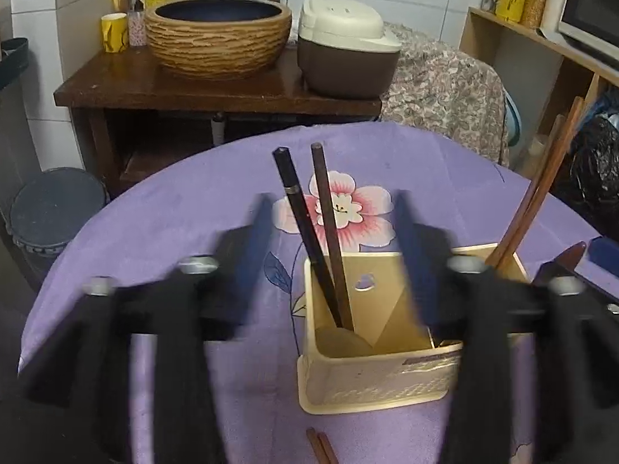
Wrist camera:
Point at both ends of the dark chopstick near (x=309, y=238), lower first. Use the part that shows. (x=342, y=327) and (x=279, y=147)
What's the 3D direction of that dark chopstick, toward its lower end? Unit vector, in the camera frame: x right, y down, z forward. (0.27, 0.83, 0.48)
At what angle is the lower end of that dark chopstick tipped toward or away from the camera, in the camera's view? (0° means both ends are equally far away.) 32° away
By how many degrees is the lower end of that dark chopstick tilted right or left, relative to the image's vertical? 19° right
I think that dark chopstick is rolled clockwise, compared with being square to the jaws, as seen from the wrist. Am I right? No
